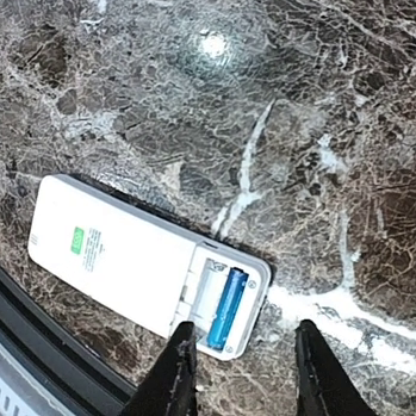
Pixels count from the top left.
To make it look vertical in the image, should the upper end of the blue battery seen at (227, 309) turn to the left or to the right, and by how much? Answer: turn it 19° left
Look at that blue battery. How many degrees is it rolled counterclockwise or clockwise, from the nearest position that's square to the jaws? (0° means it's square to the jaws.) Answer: 19° CW
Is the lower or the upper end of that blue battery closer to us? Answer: upper
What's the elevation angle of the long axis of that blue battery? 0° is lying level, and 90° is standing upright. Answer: 0°
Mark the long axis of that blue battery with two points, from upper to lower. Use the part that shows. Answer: (240, 269) and (213, 349)
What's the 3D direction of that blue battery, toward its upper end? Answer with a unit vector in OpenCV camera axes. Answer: x=0.29, y=-0.94, z=-0.19
